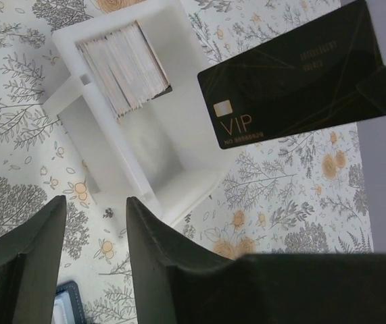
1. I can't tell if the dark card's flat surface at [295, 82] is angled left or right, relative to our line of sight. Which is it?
left
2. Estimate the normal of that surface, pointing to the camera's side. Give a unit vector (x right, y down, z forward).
(-0.50, 0.30, -0.81)
